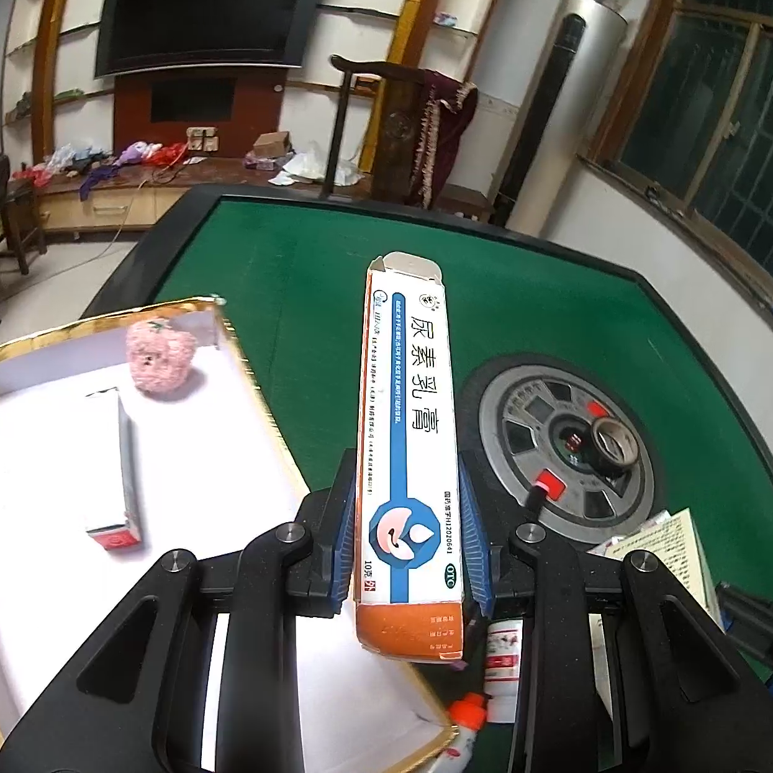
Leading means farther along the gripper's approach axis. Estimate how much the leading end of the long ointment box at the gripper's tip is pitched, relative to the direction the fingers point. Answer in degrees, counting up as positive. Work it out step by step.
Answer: Ends: upper (407, 252); lower (410, 661)
Axis, lower to upper (right, down, forward): (0.02, -0.89, 0.46)
Fingers: (0.04, -0.30, 0.95)
Result: 45
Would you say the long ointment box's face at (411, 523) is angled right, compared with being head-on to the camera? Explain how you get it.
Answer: Normal (right, down, forward): (0.14, -0.48, -0.87)
Result: Yes
